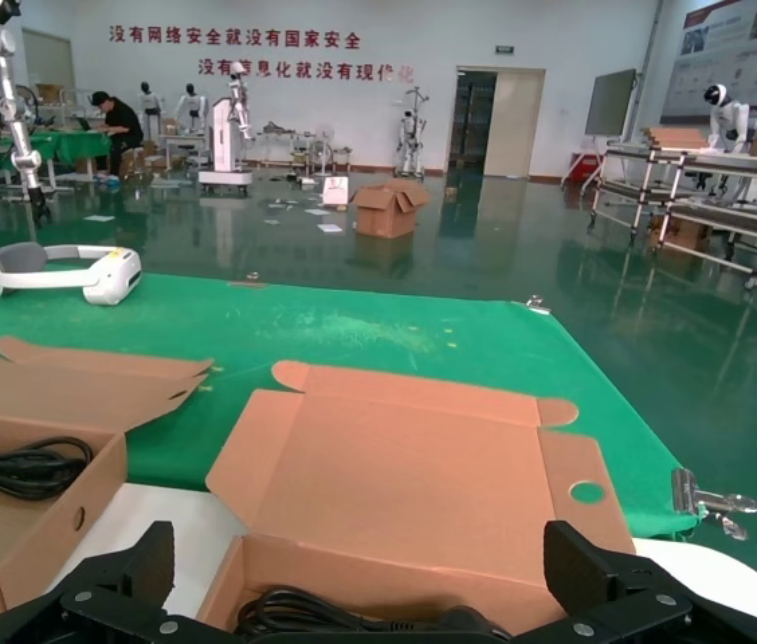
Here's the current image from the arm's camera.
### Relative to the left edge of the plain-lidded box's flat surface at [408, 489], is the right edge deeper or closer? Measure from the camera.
Deeper.

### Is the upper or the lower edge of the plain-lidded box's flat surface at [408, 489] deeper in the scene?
Upper.

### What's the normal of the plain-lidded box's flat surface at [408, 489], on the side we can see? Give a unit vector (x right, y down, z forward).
x=0.09, y=-0.90, z=-0.43

